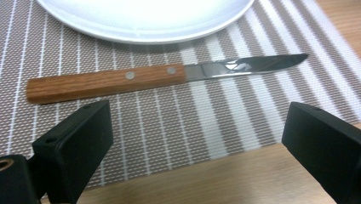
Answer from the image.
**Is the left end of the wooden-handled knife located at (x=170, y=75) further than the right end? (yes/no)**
no

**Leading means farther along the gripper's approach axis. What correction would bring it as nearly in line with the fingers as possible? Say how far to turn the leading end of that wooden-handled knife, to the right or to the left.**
turn it left by 75°

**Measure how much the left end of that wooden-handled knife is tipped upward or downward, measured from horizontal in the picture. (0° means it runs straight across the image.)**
down by 7°

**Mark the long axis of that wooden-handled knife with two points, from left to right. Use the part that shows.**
(x=25, y=93) and (x=307, y=59)

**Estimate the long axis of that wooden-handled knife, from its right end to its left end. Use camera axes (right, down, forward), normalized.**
(-0.96, 0.15, -0.23)

